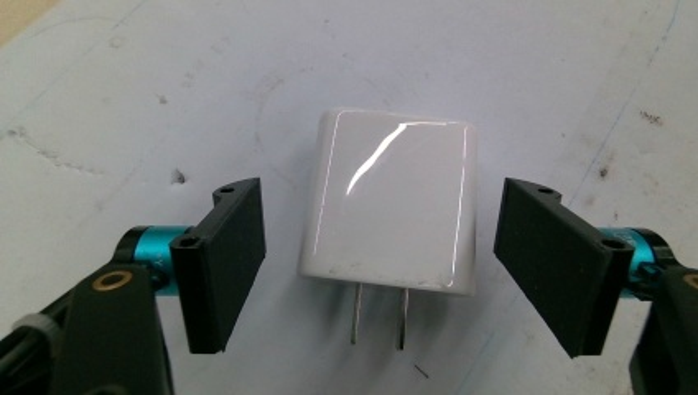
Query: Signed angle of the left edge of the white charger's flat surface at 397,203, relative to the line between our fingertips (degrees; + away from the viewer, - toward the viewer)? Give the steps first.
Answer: Normal (right, down, forward): (0.01, -0.27, -0.96)
Line between the fingertips: (1.00, 0.00, 0.00)
Result: -1
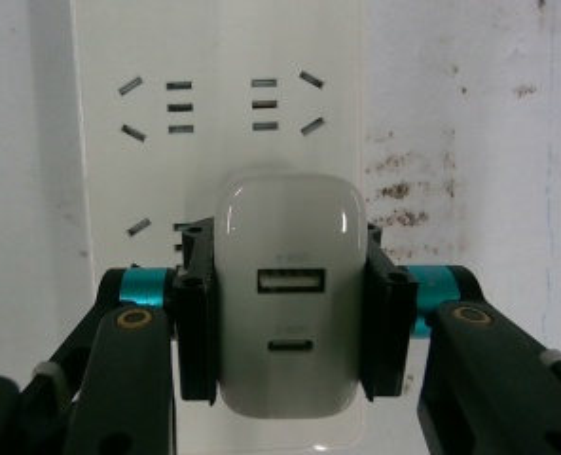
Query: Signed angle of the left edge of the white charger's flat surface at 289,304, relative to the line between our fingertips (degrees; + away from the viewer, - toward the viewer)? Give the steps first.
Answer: Normal (right, down, forward): (0.11, 0.16, -0.98)
Line between the fingertips: (0.99, 0.01, 0.12)
Result: 1
